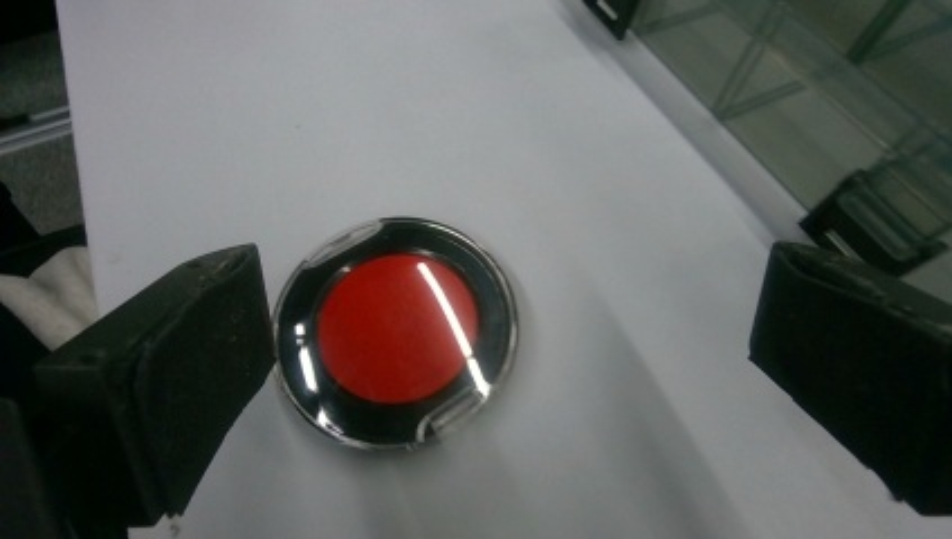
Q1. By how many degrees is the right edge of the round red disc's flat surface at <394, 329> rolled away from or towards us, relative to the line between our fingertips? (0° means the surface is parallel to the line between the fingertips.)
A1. Away from us by 2°.

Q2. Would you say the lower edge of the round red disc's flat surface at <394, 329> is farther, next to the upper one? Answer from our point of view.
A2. No.

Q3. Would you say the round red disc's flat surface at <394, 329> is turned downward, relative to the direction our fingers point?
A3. No.

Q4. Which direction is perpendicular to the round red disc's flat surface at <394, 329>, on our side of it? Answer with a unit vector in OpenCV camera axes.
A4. (0.04, -0.44, -0.90)

